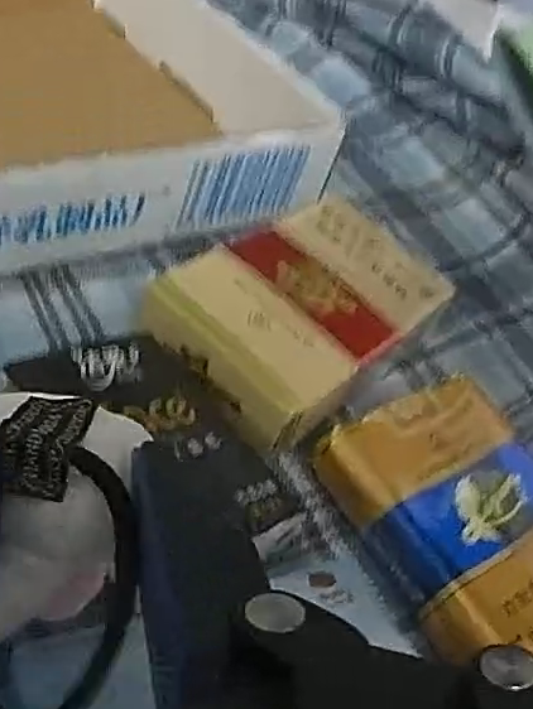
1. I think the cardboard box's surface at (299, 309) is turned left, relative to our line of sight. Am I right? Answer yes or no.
No
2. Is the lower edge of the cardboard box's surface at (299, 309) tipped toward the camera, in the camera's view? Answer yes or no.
Yes
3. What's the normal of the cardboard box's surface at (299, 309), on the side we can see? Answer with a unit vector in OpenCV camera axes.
x=0.30, y=-0.65, z=-0.70
